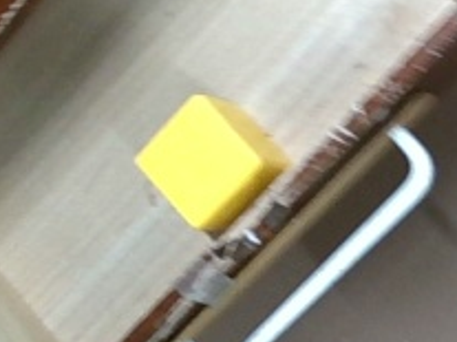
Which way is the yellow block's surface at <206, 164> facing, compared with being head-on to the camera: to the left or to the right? left
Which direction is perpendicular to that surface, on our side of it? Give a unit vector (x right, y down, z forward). (-0.40, -0.05, -0.91)
